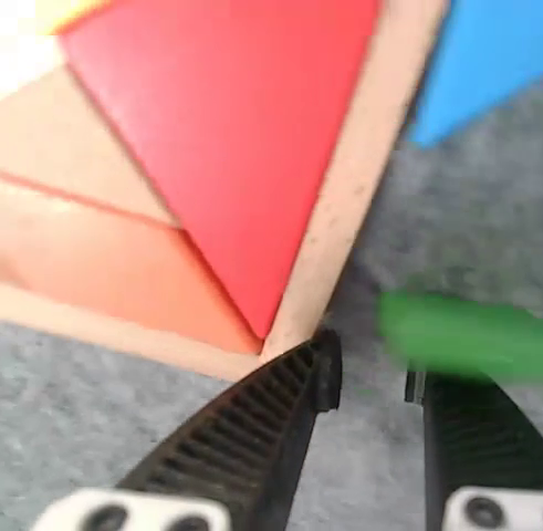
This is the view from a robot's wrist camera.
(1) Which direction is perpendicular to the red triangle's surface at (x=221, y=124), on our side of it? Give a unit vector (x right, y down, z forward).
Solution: (-0.17, 0.47, -0.86)
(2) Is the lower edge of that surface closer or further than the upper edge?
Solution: Further
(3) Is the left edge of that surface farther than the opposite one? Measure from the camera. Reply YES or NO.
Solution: YES
